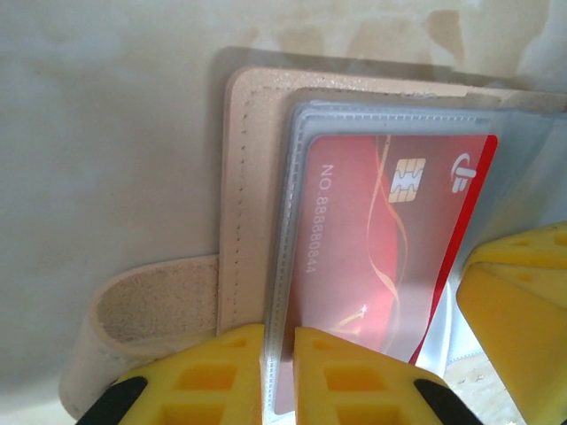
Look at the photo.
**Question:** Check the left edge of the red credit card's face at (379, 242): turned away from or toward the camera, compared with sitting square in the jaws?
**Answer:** Toward the camera.

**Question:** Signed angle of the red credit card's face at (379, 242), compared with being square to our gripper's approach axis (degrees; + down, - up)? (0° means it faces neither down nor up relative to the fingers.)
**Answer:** 2

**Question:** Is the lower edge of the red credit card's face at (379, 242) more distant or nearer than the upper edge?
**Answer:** More distant.

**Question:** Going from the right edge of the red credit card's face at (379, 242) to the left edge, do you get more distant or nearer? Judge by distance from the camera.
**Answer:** Nearer.

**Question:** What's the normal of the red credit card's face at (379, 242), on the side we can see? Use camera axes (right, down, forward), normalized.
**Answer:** (0.38, 0.43, -0.82)

